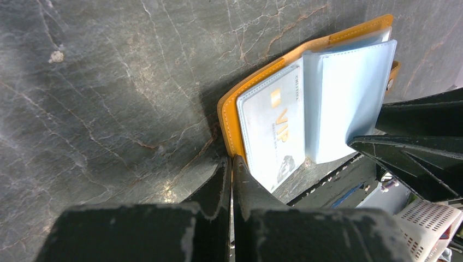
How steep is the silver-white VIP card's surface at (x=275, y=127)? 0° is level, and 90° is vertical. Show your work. Normal (right, down, forward): x=0.65, y=0.33, z=-0.69
Up: x=0.61, y=0.36, z=-0.71
Result: 4°
